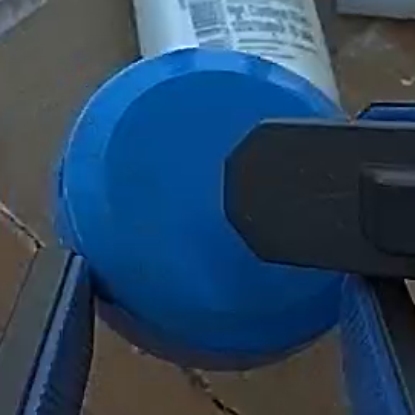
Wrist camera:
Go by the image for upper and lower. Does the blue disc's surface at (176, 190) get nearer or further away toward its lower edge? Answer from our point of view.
Nearer.

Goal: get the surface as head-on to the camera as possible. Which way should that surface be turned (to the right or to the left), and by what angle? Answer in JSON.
{"turn": "left", "degrees": 4}

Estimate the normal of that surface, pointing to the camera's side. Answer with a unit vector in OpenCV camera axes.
x=0.10, y=-0.30, z=-0.95

